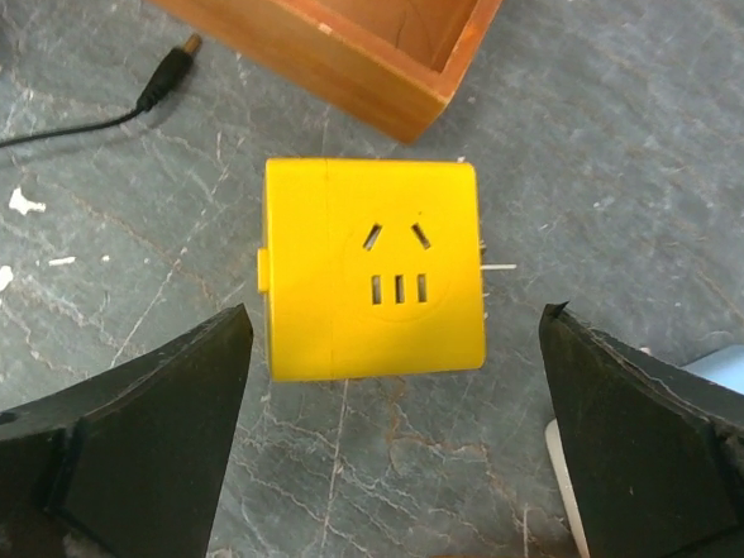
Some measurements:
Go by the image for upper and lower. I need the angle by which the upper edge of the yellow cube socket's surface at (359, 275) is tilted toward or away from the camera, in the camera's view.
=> Away by 4°
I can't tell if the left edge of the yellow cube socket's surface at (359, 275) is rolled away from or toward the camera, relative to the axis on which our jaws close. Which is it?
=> Toward
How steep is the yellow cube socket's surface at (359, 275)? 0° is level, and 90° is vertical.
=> 0°
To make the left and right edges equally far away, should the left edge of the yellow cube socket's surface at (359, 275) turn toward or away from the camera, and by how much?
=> Turn it away from the camera by 11°
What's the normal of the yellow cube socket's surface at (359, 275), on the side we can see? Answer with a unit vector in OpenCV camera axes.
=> (0.21, -0.06, -0.98)
